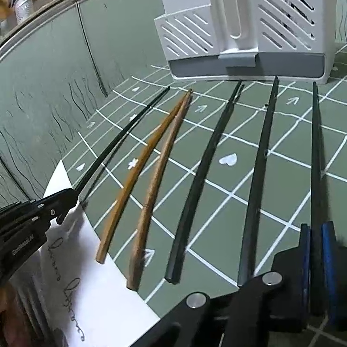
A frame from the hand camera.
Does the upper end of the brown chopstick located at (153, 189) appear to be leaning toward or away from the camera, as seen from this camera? Away from the camera.
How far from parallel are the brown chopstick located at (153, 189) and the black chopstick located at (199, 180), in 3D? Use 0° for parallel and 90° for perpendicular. 8 deg.
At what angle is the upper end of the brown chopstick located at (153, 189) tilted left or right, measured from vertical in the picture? 16 deg right.
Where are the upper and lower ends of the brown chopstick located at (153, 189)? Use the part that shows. (191, 93) and (133, 290)
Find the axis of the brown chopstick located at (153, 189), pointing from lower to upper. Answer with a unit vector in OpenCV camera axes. [0.23, -0.75, 0.62]
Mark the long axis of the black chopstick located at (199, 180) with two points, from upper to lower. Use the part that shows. (242, 81) and (170, 283)
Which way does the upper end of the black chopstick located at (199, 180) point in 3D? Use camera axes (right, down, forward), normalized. [0.35, -0.75, 0.56]
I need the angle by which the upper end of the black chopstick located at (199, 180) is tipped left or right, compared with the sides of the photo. 19 deg right.
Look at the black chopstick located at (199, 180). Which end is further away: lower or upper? The upper end.
